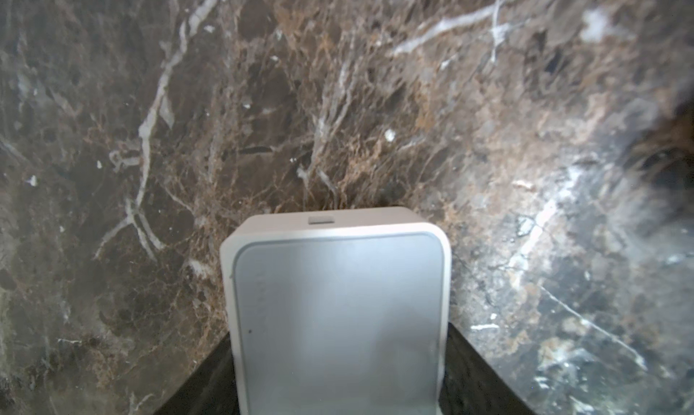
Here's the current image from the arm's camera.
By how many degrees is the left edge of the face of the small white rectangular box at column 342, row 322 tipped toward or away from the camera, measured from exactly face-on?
4 deg toward
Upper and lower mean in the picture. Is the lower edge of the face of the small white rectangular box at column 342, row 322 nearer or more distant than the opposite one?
more distant
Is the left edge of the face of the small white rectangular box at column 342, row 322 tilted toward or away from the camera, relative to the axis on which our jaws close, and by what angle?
3 deg toward
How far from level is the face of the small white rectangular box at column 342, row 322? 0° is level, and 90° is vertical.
17 deg
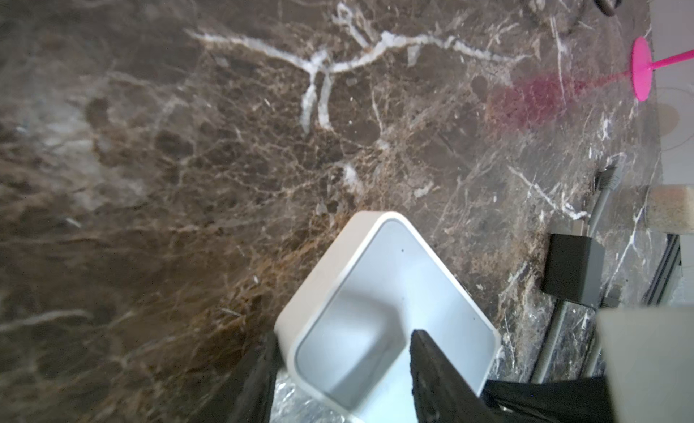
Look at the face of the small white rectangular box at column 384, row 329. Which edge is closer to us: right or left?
left
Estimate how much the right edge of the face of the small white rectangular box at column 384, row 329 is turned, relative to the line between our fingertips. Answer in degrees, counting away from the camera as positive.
24
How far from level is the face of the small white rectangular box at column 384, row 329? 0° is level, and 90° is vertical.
3 deg
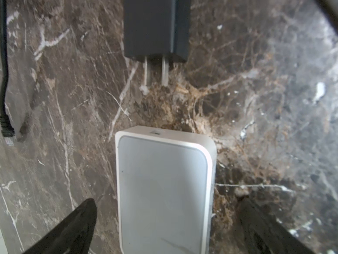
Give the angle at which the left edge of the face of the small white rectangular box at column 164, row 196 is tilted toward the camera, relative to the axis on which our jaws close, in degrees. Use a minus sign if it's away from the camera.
-25
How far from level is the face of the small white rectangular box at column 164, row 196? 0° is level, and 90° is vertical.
0 deg
